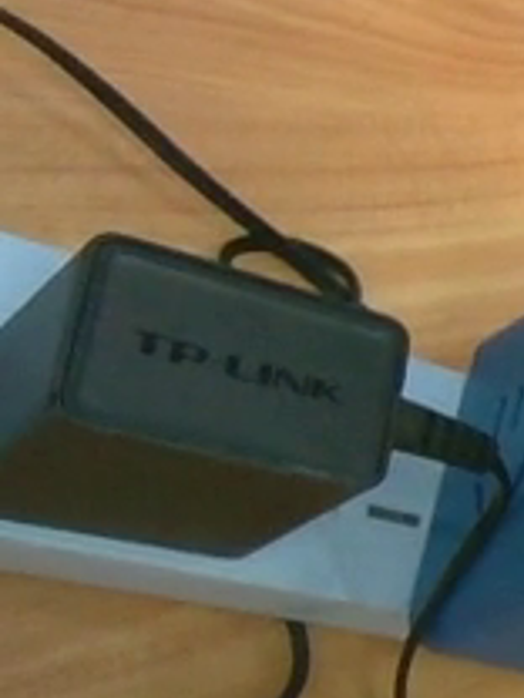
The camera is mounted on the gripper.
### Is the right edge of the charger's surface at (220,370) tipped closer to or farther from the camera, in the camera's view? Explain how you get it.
Normal (right, down, forward): (0.31, -0.26, -0.91)
Result: Farther

